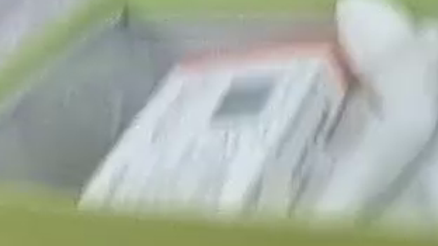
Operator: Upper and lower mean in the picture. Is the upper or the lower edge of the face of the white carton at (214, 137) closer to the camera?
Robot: lower
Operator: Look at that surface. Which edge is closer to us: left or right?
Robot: right
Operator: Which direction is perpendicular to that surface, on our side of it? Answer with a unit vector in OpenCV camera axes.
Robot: x=-0.33, y=-0.81, z=-0.49
